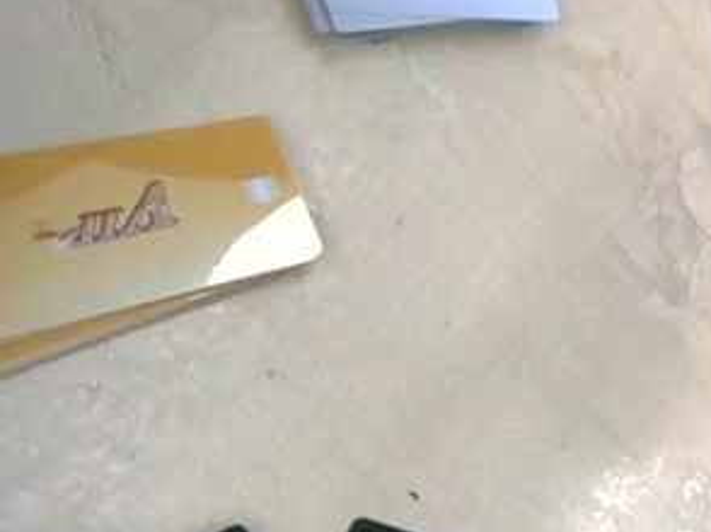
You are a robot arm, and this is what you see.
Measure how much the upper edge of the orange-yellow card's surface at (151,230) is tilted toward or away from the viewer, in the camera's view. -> away from the viewer by 18 degrees
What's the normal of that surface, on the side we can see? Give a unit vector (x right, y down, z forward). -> [0.21, -0.28, -0.94]
